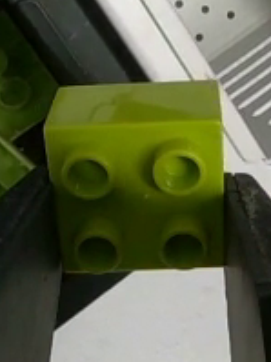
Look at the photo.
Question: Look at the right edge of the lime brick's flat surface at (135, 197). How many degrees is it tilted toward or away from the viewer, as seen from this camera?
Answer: Toward by 2°

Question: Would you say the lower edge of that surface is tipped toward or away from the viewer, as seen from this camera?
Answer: Away

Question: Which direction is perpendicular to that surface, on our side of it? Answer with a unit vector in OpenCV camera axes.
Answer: [-0.03, 0.47, -0.88]

